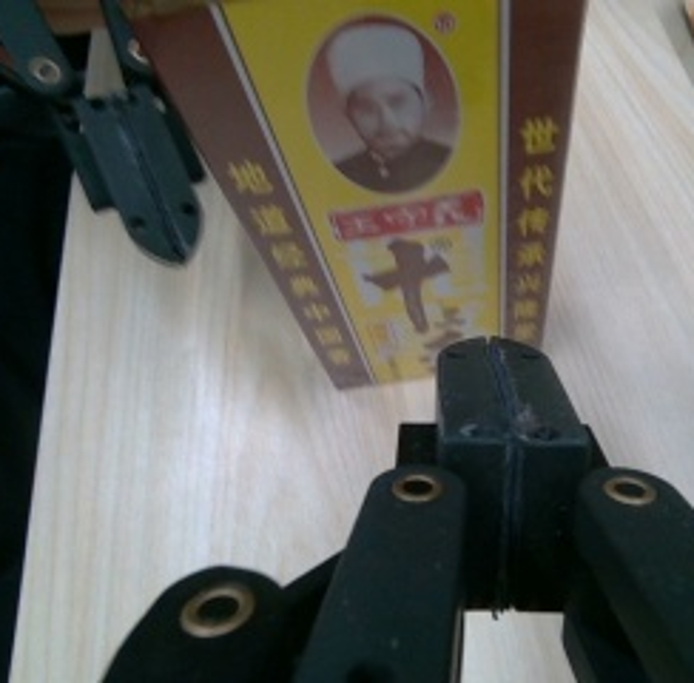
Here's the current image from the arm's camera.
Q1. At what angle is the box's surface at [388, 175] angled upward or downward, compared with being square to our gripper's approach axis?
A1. 41° down

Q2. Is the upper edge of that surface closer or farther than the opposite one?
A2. Closer

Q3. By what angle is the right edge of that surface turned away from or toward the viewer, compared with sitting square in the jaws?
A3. 8° away

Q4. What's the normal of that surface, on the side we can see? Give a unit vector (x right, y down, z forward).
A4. [0.07, 0.85, -0.53]

